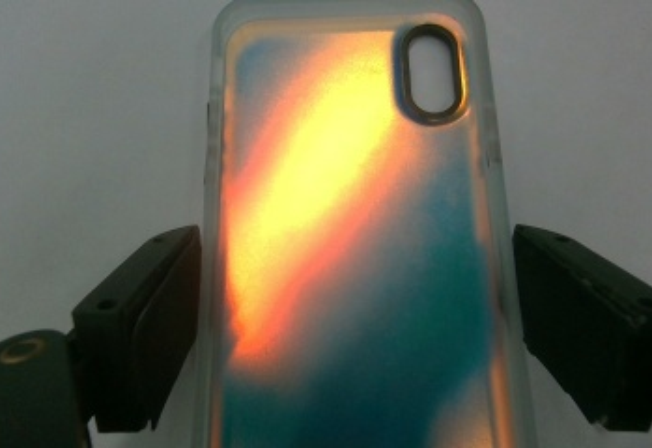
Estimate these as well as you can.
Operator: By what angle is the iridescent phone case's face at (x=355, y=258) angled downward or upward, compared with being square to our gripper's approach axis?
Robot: up by 30 degrees
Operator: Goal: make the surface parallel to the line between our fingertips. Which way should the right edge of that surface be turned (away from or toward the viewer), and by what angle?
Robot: turn it away from the viewer by 1 degree
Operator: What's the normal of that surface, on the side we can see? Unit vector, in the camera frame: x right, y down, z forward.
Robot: x=0.01, y=-0.22, z=-0.98
